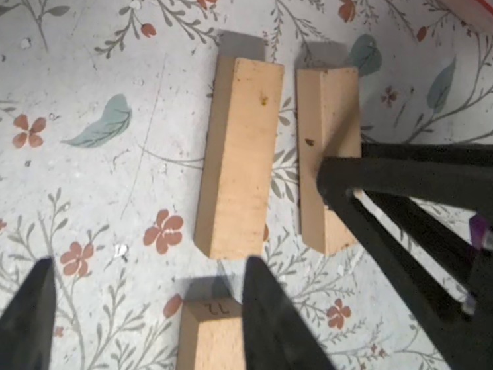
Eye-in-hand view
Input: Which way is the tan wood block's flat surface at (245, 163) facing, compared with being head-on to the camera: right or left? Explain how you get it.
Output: Normal (right, down, forward): [0.55, 0.27, -0.79]
Result: Right.
